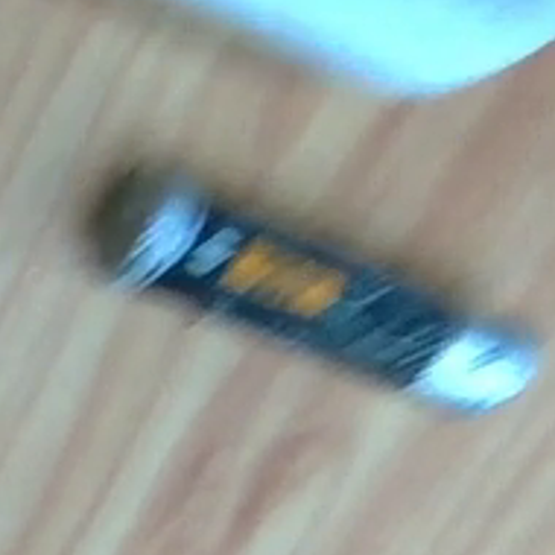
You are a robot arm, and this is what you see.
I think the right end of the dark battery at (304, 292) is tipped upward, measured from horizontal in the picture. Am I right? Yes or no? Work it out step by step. Ends: right (524, 388); left (103, 206)
Result: no
